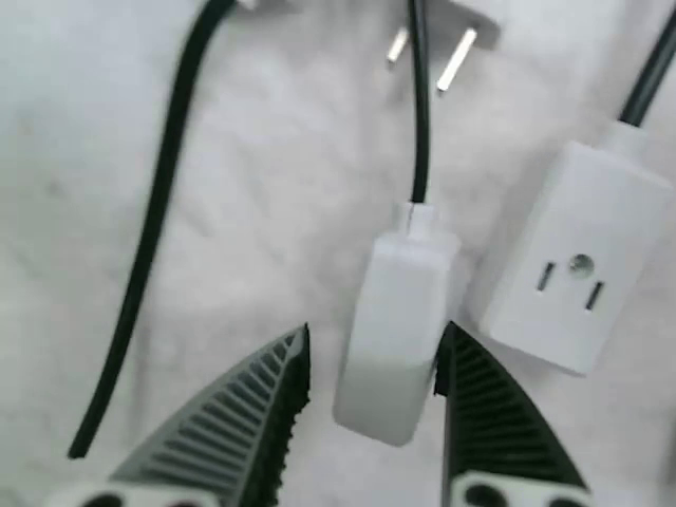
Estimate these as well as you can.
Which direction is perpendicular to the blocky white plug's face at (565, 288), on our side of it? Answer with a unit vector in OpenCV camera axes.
(-0.01, 0.28, -0.96)

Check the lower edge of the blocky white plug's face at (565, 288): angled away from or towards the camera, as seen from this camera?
Away from the camera.

